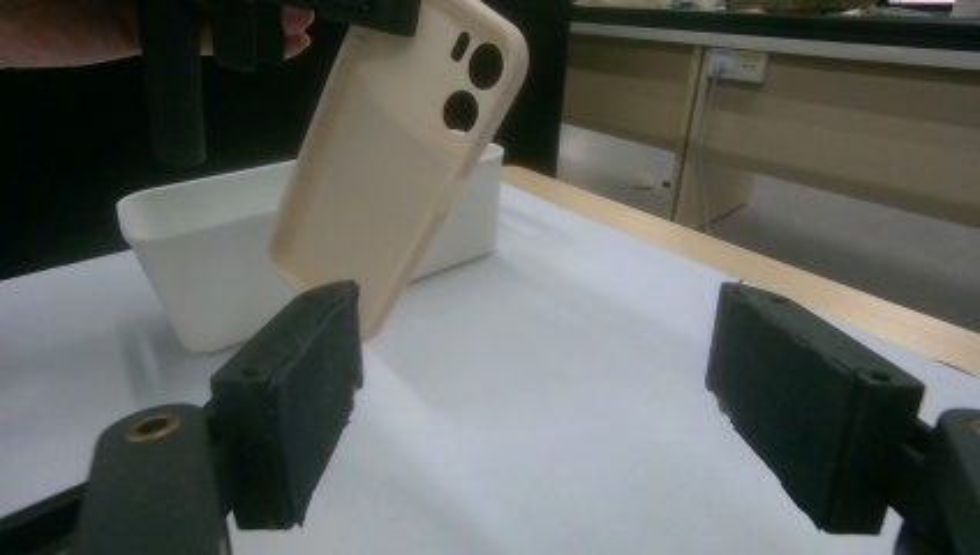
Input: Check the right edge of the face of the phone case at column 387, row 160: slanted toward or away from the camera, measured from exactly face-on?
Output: toward the camera
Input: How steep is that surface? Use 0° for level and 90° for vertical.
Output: 70°
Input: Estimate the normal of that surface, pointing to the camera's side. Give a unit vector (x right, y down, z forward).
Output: x=-0.50, y=0.13, z=-0.86
